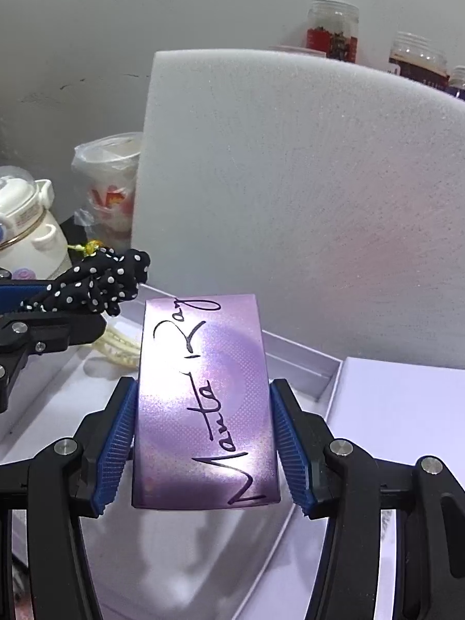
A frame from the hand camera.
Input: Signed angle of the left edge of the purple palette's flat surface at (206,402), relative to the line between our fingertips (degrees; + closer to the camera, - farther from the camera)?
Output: -3
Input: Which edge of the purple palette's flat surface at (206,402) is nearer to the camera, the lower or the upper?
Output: lower
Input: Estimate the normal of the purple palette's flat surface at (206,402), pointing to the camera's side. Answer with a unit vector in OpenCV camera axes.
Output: [0.02, -0.59, -0.81]
